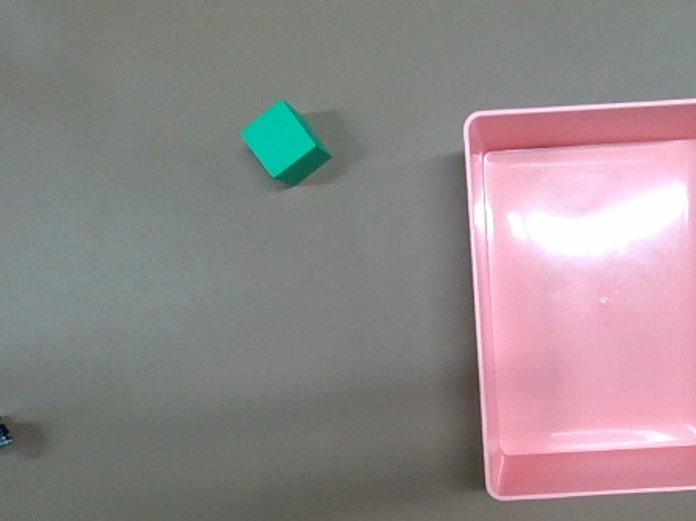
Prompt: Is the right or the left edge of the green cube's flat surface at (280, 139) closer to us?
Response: The right edge

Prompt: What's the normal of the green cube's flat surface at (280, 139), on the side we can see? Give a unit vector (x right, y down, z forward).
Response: [-0.27, 0.03, -0.96]

